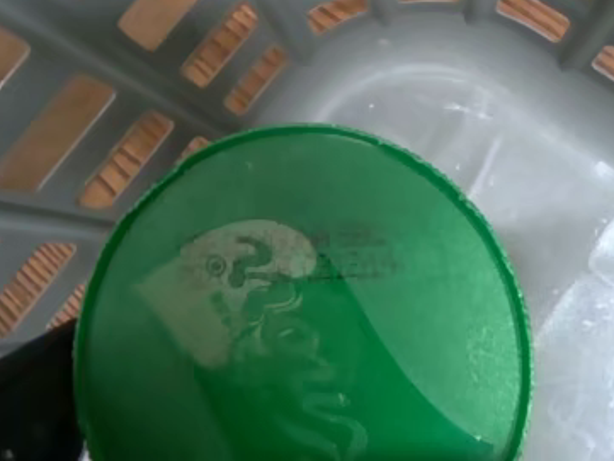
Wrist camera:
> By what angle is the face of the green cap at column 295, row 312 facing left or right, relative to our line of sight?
Left by 11 degrees
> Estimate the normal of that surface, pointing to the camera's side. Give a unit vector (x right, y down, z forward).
[-0.16, -0.08, -0.98]
